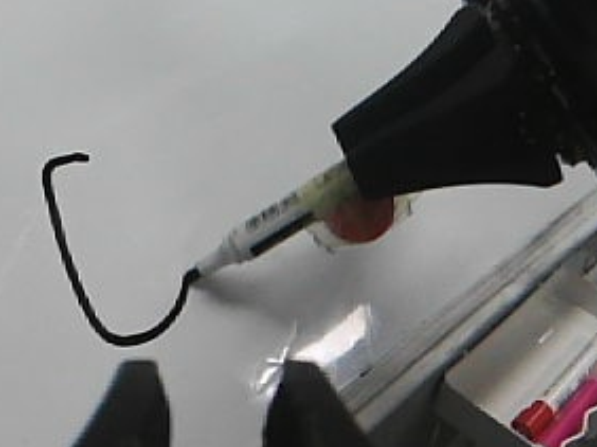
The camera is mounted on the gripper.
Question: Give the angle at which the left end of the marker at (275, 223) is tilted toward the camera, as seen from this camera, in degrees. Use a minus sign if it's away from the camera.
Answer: -26

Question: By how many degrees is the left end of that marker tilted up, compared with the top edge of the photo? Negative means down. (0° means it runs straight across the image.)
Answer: -31

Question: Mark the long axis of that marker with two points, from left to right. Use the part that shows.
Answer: (197, 270) and (353, 176)

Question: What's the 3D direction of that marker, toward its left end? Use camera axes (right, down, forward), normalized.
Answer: [-0.78, 0.47, 0.41]

